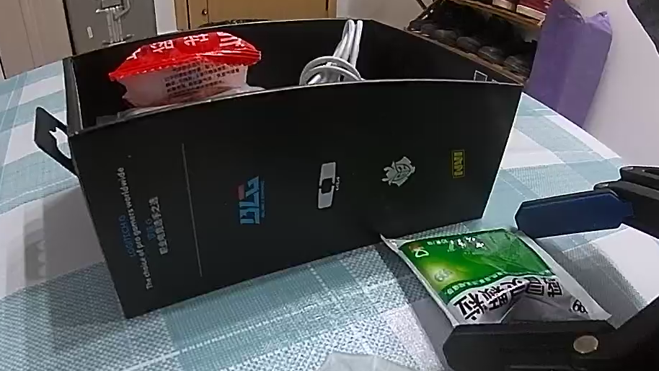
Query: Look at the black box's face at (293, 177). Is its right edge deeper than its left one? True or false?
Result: True
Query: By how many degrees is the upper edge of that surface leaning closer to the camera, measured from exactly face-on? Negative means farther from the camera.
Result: 31
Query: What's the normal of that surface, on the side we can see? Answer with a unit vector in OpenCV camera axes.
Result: (0.49, 0.48, -0.73)
